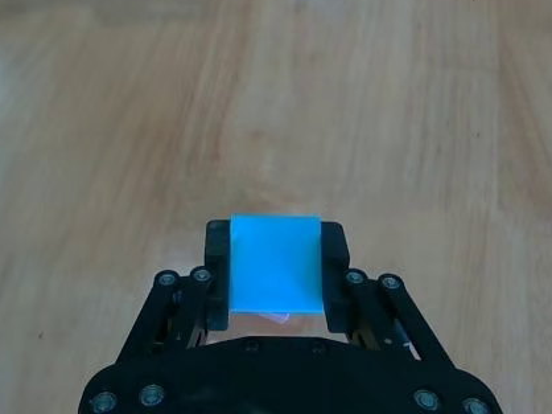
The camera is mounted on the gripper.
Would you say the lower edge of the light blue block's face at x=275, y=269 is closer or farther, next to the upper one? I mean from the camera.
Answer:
closer
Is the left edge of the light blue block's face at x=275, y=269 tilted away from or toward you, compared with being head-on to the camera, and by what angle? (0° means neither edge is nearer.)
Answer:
toward by 1 degree
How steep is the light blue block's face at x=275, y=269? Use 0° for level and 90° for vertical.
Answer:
5 degrees
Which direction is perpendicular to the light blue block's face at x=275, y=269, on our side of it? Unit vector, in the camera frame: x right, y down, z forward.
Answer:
(0.02, -0.33, -0.94)
